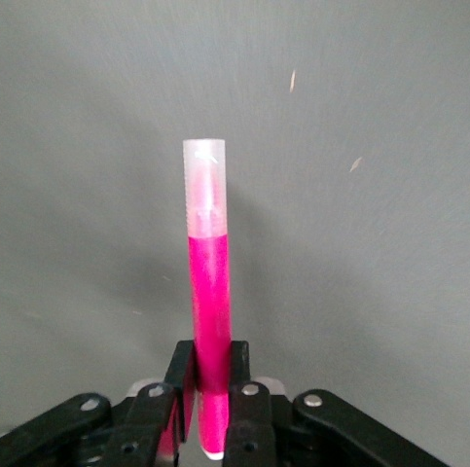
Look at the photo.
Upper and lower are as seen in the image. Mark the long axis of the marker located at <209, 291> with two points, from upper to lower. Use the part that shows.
<203, 139> and <217, 459>
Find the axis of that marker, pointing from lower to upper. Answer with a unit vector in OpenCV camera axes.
(-0.03, -0.99, -0.16)
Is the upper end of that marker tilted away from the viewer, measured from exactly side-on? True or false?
false
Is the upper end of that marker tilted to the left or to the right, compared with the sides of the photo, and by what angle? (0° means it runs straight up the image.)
3 degrees left
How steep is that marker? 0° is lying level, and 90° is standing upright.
2 degrees
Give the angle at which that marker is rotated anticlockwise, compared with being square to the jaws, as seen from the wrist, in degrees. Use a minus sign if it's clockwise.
1
